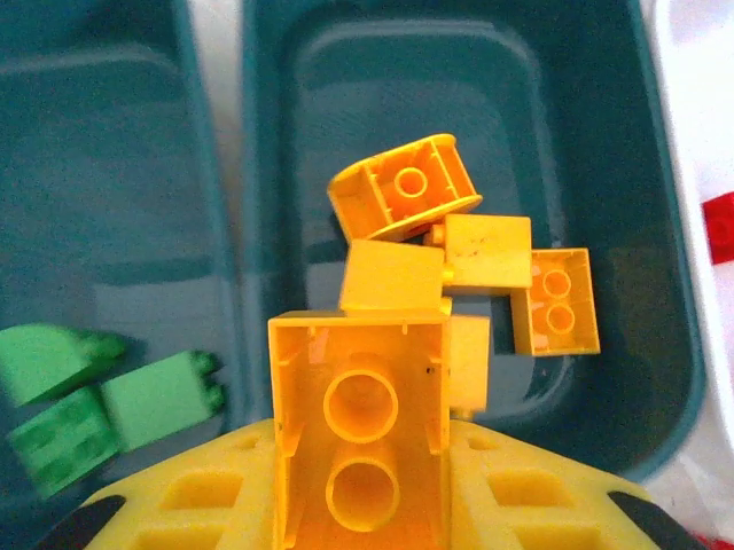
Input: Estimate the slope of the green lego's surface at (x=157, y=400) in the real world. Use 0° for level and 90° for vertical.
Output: 1 deg
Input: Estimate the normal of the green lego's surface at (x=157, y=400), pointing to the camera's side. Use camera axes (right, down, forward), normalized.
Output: (0.08, -0.18, -0.98)
